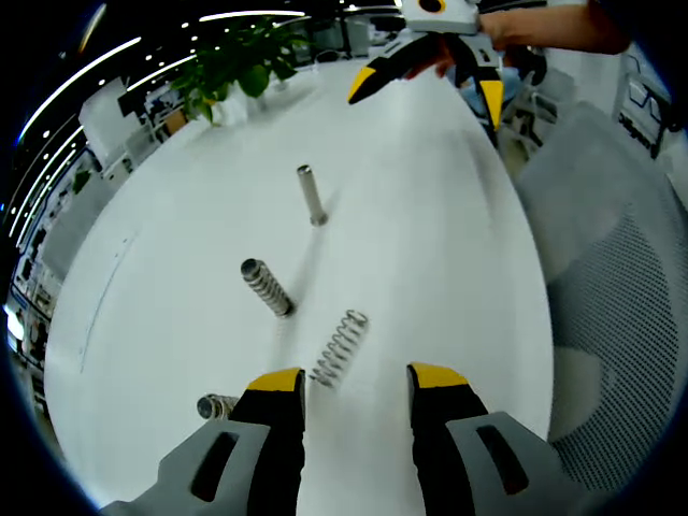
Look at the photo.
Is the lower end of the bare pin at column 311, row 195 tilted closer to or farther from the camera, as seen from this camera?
farther

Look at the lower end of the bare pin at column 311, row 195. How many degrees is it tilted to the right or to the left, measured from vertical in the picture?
right by 16 degrees

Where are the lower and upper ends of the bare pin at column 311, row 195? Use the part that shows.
column 320, row 225 and column 302, row 164

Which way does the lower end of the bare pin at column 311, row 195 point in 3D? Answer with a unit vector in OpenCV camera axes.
[0.13, 0.57, 0.81]

